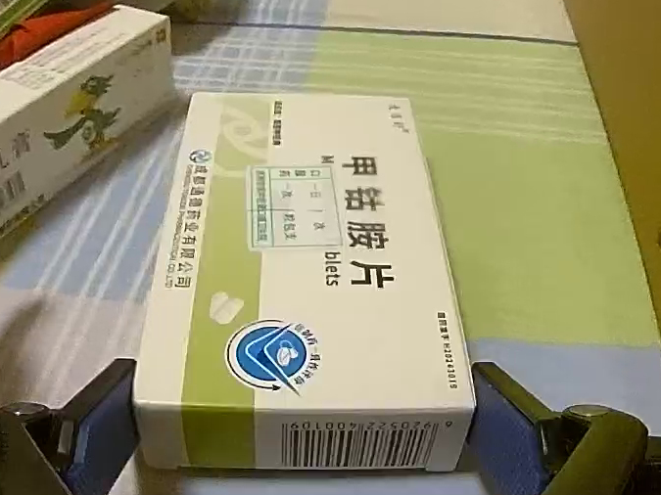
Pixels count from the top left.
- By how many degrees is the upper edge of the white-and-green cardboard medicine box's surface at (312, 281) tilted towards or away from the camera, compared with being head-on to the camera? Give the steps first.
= Normal (right, down, forward): x=0.04, y=-0.72, z=-0.69
Result: away from the camera by 44 deg
